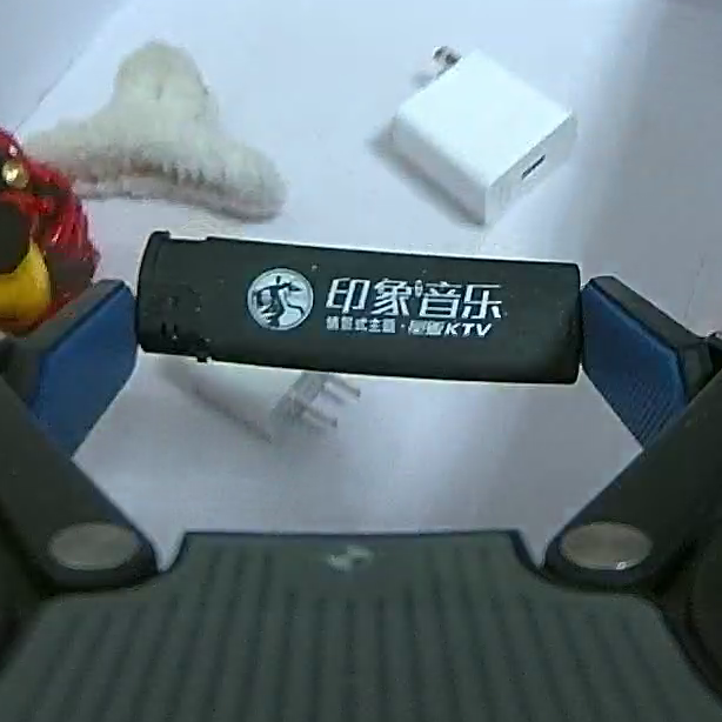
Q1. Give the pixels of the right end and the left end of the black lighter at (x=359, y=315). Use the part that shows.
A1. (x=583, y=327) and (x=135, y=292)

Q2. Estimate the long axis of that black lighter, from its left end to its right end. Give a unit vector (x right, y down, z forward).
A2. (0.99, 0.08, -0.06)

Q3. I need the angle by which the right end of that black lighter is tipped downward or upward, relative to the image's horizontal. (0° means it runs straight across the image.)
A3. 4° down

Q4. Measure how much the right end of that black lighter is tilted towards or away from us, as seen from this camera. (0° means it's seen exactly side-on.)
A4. 4° towards

